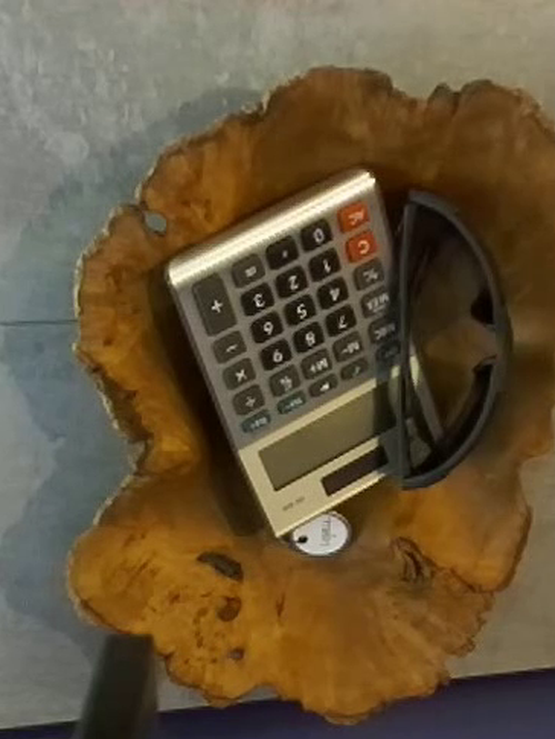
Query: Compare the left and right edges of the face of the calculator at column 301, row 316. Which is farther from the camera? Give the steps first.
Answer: Normal (right, down, forward): (0.42, 0.31, -0.85)
Result: right
